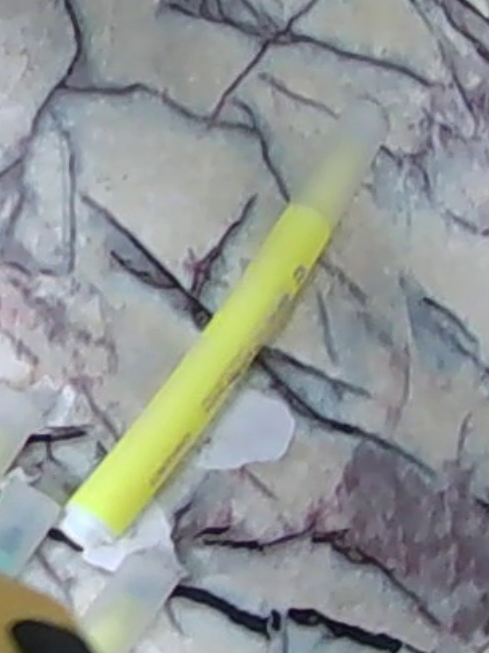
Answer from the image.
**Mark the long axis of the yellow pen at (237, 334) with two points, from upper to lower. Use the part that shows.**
(372, 109) and (78, 542)

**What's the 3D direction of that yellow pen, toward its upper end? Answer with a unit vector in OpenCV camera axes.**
(0.52, -0.78, 0.36)

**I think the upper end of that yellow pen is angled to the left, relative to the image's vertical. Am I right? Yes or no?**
No.

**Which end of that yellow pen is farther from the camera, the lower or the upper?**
Upper.

